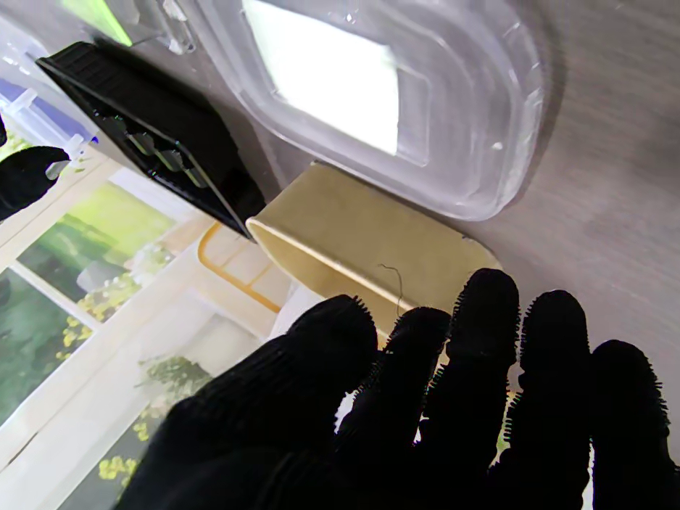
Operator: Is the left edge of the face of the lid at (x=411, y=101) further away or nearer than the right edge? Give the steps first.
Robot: Normal (right, down, forward): x=-0.56, y=0.79, z=-0.27
Result: further away
